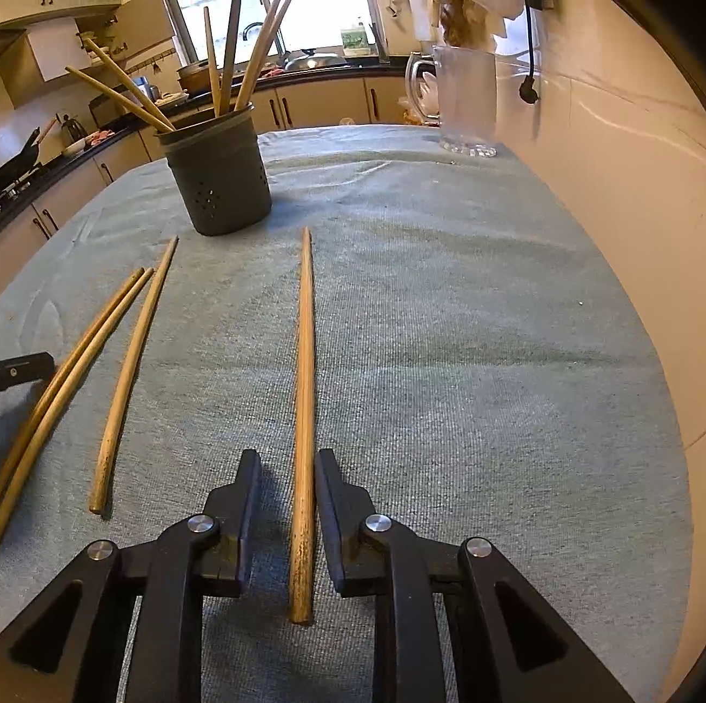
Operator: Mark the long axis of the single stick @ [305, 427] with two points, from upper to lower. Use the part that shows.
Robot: [306, 227] and [298, 625]
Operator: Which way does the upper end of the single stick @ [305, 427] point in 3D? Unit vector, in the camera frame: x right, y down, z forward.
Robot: [-0.08, -0.77, 0.64]
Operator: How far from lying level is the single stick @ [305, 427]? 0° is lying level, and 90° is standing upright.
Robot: 1°
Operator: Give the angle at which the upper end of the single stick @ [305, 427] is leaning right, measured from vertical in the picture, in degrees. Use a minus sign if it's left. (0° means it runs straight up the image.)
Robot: 1
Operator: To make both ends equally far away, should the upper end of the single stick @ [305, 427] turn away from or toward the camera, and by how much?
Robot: Turn it 40° toward the camera
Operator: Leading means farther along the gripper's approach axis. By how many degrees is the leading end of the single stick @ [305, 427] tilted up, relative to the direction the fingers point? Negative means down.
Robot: 39
